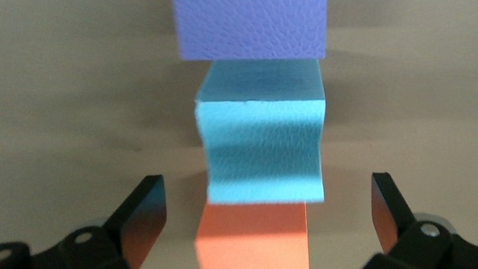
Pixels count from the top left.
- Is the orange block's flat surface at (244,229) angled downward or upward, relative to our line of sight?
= Upward.
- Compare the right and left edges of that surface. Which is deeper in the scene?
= The left edge.
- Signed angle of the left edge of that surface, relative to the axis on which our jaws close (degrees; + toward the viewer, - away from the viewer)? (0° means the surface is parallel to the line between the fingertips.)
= -2
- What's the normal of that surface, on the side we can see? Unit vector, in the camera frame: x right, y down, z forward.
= x=-0.11, y=-0.82, z=-0.57
